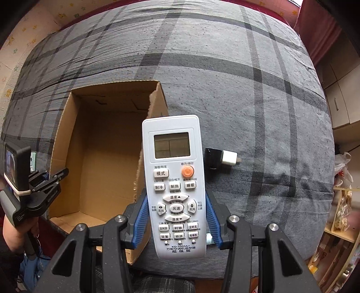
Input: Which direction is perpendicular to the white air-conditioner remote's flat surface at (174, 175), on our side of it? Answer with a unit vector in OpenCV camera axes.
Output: x=-0.05, y=-0.10, z=-0.99
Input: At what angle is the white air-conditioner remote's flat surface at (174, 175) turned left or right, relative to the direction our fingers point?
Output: left by 4°
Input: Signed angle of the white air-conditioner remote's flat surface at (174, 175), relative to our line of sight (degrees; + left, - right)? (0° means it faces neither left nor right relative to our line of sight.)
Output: 5
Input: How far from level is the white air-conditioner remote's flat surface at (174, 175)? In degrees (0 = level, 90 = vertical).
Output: 4°
